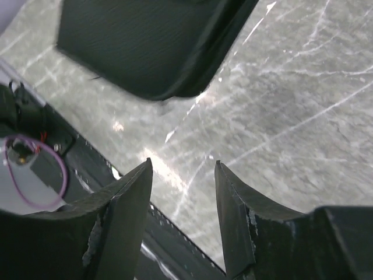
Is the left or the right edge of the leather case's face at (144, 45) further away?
left
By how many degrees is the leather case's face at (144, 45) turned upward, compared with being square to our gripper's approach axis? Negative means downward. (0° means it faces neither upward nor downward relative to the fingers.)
25
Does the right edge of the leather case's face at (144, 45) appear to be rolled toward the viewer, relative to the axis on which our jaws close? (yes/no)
yes
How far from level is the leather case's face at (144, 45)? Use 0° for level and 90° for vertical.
32°
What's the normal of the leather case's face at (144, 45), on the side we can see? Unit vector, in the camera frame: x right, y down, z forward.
x=-0.21, y=0.42, z=-0.88
